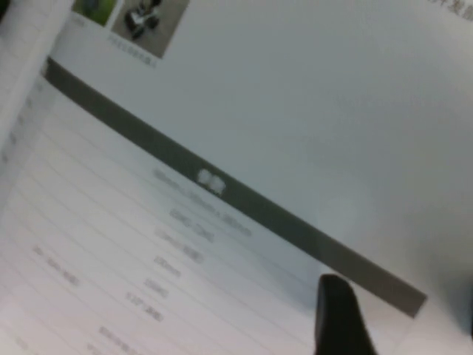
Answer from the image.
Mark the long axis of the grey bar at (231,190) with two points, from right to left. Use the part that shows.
(420,309) and (42,71)

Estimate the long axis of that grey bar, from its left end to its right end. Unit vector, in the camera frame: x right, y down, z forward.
(0.82, 0.51, -0.26)

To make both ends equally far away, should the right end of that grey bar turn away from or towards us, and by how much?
Turn it away from us by 18°.

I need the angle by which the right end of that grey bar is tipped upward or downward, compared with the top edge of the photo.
Downward by 32°.

